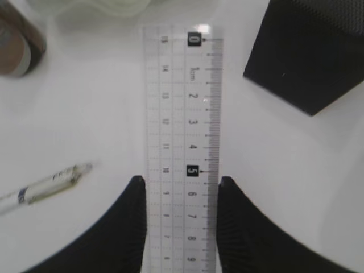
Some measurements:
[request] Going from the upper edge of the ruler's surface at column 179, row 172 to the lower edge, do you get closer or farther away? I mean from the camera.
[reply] Farther away
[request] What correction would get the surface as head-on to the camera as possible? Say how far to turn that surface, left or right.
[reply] Turn it right by 3°
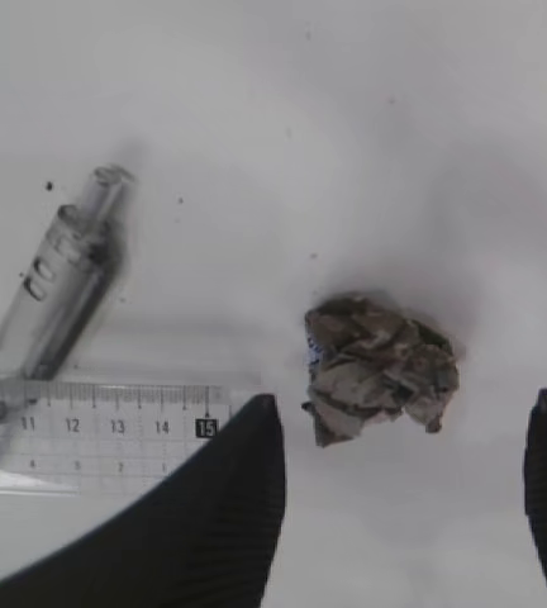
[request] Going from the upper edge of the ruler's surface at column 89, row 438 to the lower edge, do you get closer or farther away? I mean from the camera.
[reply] Farther away
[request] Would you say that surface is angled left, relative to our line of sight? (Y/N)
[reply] Y
